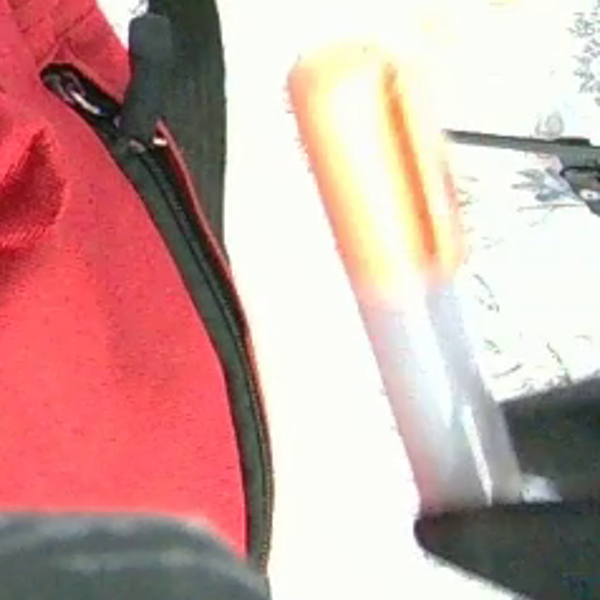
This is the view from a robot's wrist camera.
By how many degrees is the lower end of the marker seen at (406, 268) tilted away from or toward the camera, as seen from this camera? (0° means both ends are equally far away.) away from the camera by 30 deg
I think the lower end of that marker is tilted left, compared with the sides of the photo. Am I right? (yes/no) no
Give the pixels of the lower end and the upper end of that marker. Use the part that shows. (470, 509) and (346, 44)
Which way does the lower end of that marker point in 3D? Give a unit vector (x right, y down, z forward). (0.18, 0.85, 0.50)
